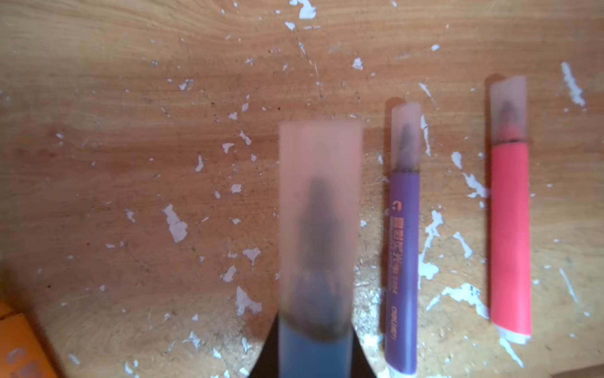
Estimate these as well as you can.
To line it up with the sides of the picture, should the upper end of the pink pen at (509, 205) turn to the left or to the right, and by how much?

turn it 1° to the right

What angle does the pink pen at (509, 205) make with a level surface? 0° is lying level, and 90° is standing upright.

1°

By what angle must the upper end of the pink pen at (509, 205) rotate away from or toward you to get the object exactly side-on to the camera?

turn it 2° toward me

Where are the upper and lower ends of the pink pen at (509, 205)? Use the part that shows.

(506, 78) and (513, 342)

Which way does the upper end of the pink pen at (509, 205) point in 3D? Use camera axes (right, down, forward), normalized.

(0.06, -1.00, 0.05)

